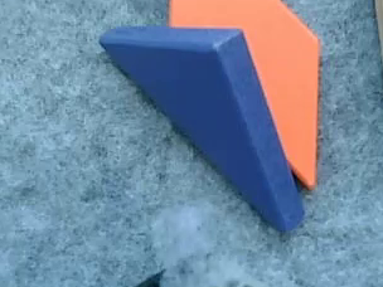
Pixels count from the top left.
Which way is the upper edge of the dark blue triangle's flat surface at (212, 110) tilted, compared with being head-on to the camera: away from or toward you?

toward me

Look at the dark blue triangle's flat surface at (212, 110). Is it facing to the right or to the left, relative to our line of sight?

to the left

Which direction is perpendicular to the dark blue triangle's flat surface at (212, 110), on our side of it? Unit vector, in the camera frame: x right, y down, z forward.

[-0.71, 0.56, -0.42]

